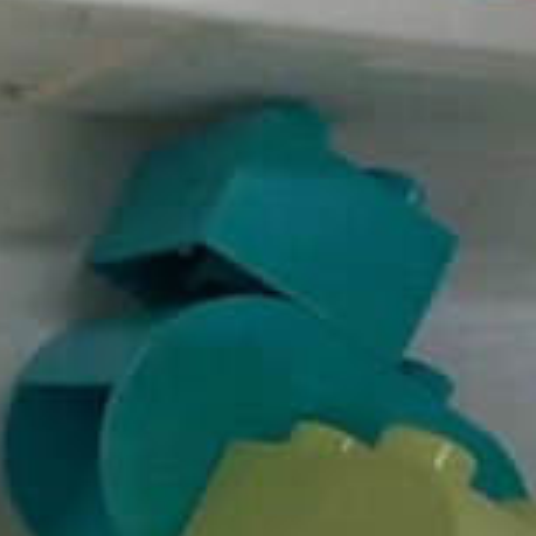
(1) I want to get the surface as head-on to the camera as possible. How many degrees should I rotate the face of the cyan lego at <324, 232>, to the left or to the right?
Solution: Turn it left by 35 deg.
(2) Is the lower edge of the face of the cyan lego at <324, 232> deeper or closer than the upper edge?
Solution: Closer.
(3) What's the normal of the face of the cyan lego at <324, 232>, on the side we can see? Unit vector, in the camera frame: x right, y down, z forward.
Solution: (0.54, -0.12, -0.83)
